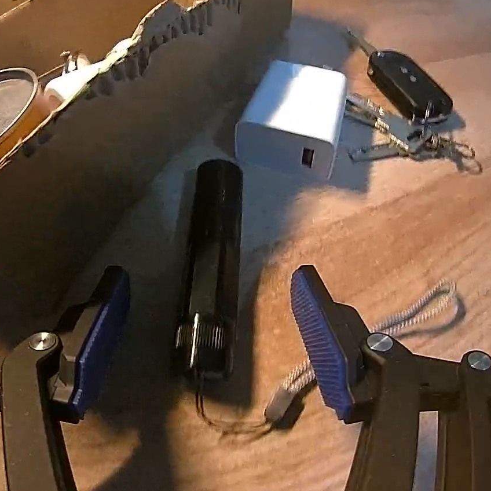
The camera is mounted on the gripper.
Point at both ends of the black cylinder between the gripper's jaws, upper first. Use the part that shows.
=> (220, 160) and (200, 378)
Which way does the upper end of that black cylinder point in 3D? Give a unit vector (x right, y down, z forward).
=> [0.02, -0.85, 0.52]
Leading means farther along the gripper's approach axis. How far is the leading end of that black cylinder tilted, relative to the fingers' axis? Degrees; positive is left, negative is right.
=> -5
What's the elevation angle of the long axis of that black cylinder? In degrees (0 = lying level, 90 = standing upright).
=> 3°
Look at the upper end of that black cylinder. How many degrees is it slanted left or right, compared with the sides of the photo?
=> 5° right
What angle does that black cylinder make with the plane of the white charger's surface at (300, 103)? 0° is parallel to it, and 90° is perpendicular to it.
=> 2°
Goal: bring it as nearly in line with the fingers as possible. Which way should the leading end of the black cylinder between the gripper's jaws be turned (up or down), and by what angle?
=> turn it 33° down
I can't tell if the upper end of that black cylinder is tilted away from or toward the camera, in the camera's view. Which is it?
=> away
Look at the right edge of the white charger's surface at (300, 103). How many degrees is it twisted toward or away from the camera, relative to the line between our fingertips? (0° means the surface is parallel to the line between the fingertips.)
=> 4° toward
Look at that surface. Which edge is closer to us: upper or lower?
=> lower
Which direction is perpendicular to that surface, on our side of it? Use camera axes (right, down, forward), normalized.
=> [0.02, -0.49, -0.87]
